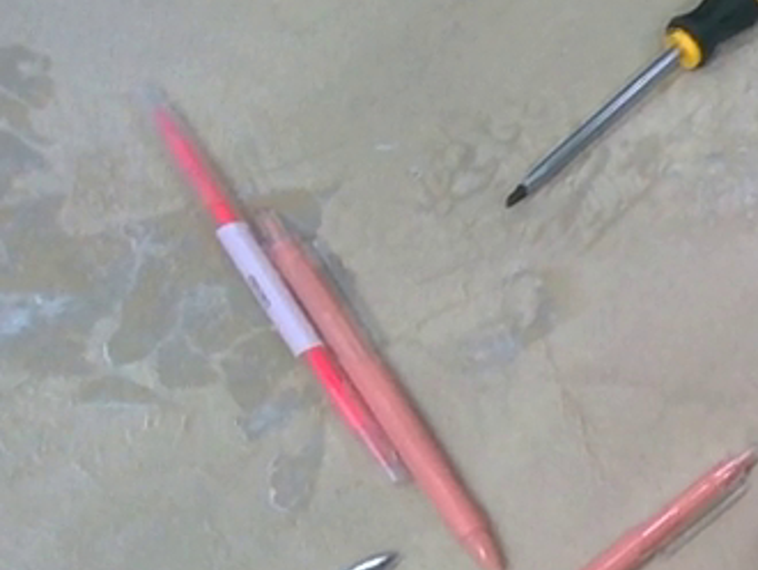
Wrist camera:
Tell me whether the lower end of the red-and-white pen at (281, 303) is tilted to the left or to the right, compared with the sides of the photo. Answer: Right
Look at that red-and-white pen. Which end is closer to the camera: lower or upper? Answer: Lower
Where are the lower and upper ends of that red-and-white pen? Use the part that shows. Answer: (397, 483) and (140, 90)
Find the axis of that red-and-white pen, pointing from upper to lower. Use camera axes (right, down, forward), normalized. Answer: x=0.44, y=0.83, z=-0.35
